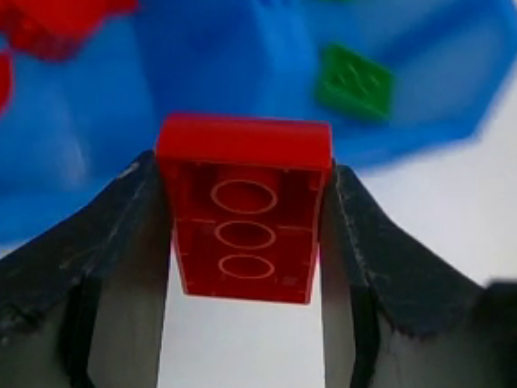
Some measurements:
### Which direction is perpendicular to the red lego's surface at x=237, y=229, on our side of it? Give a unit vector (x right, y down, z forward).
[-0.03, 0.84, -0.55]

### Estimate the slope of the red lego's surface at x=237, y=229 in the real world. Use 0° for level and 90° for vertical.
75 deg

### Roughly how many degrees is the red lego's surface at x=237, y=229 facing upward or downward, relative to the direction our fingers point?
2 deg up

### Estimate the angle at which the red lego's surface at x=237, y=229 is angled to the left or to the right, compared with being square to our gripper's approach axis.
1 deg left

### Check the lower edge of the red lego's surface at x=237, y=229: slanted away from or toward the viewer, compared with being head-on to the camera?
Away

